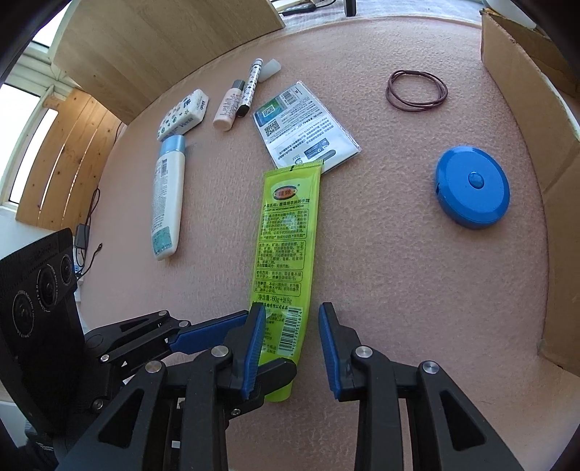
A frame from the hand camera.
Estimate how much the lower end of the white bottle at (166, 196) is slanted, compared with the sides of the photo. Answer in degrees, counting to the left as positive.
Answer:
4
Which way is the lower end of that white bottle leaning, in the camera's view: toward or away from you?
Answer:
toward
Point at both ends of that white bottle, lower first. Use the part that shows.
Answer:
(164, 259) and (174, 134)
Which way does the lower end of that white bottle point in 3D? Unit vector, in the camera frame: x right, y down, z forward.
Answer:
x=0.15, y=0.95, z=-0.27
